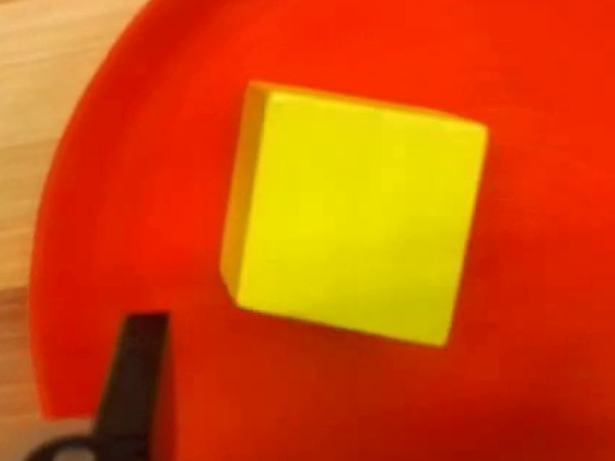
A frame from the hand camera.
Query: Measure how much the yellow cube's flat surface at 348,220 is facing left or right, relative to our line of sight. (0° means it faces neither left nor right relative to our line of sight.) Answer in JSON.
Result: {"direction": "left", "degrees": 3}
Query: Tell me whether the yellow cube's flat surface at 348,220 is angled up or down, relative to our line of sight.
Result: Down
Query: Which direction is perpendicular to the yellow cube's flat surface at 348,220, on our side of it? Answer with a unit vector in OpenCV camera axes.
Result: [-0.08, 0.20, -0.98]
